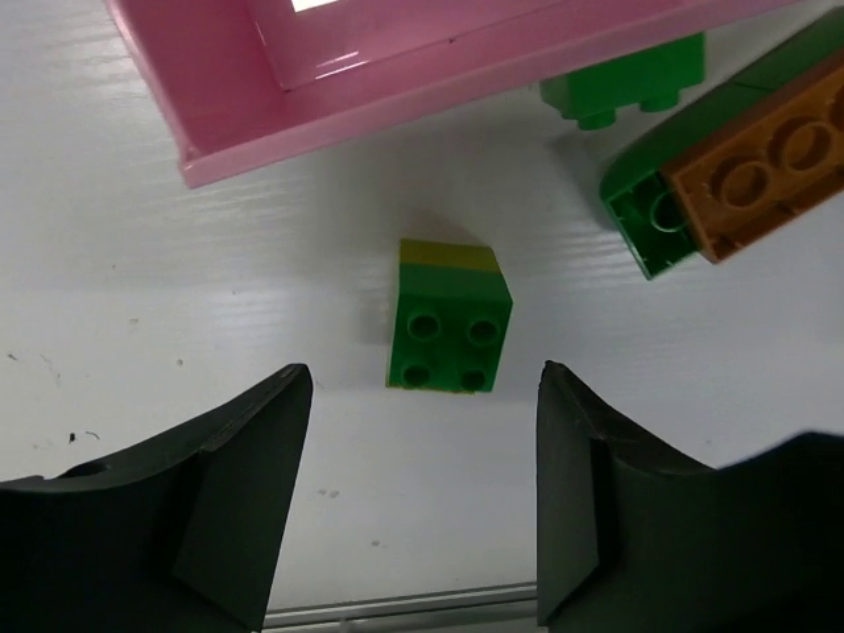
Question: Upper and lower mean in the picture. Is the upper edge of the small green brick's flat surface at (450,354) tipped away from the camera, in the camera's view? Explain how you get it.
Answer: Normal (right, down, forward): x=0.03, y=0.40, z=-0.92
Result: no

